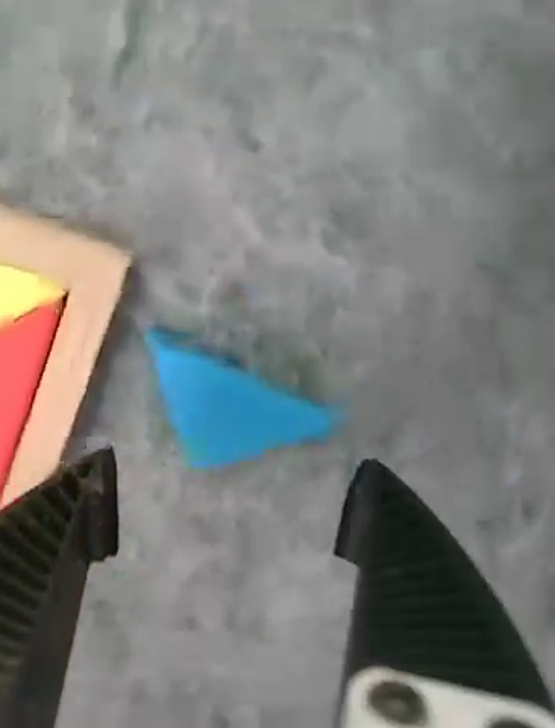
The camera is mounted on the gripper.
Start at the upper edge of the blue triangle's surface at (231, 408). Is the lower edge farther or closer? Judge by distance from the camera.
farther
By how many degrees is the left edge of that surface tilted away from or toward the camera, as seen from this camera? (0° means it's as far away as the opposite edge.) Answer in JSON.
{"direction": "toward", "degrees": 7}
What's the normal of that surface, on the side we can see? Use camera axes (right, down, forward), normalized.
[0.17, 0.31, -0.94]
